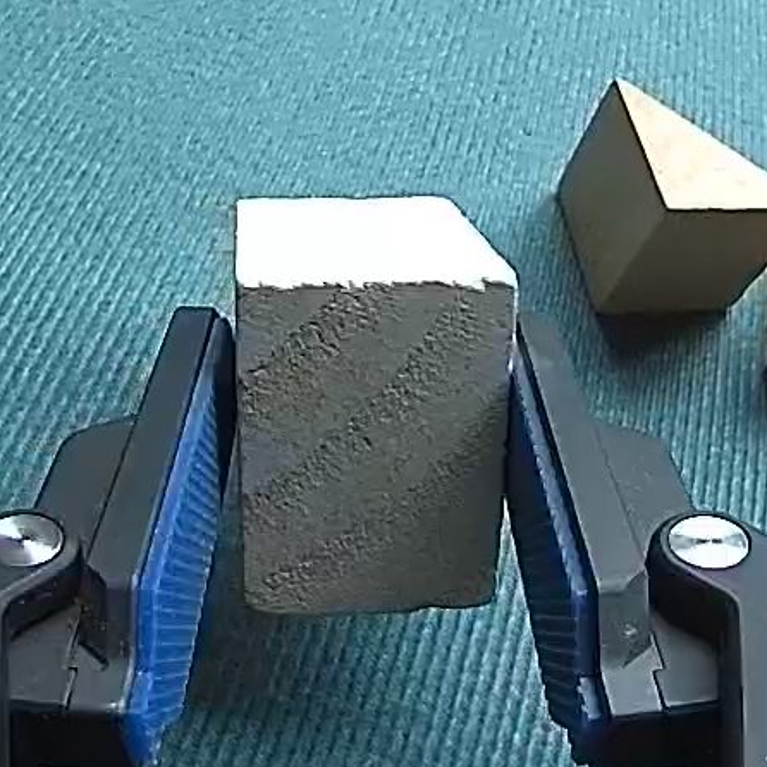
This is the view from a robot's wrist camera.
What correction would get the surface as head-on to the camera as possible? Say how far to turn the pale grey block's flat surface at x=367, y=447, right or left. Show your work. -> Normal (right, down, forward): [0.08, 0.37, -0.93]
Result: turn it left by 4°
